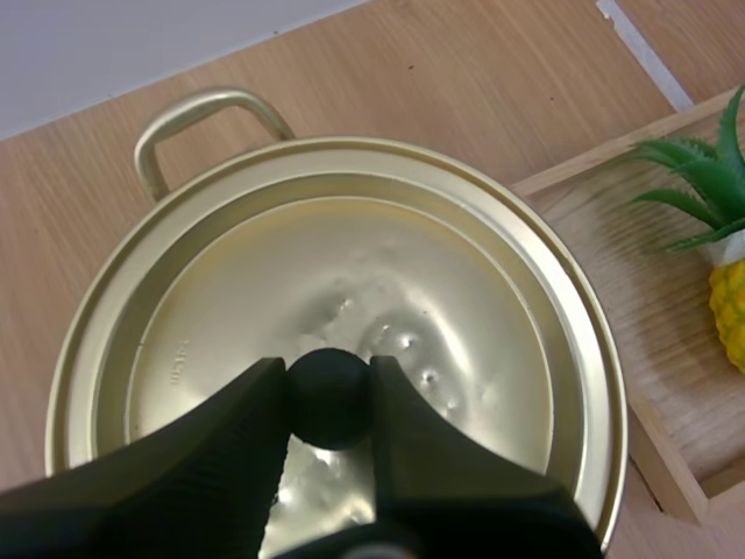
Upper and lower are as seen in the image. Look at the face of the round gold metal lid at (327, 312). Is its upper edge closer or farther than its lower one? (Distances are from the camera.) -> farther
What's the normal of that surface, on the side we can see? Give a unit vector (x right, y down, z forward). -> x=-0.01, y=-0.27, z=-0.96
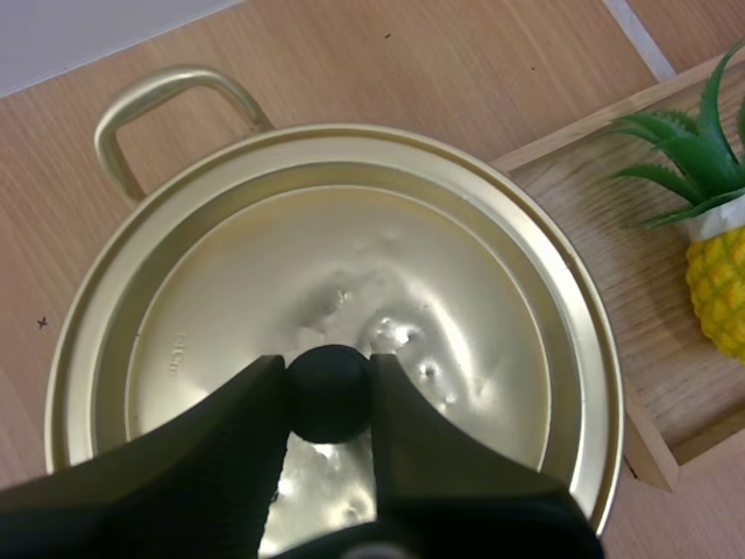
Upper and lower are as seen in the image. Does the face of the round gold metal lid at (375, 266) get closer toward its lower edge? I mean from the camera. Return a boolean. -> true
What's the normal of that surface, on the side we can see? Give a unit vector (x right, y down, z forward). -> x=0.00, y=-0.11, z=-0.99
